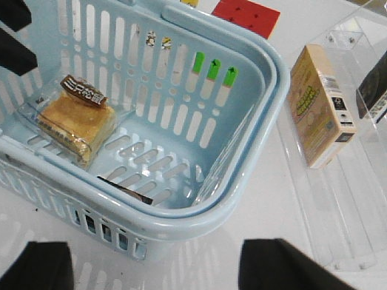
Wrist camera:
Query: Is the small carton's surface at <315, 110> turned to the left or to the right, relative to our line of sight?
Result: To the left.
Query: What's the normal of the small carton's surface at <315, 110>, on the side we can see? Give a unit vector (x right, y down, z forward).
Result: x=-0.97, y=-0.03, z=-0.24
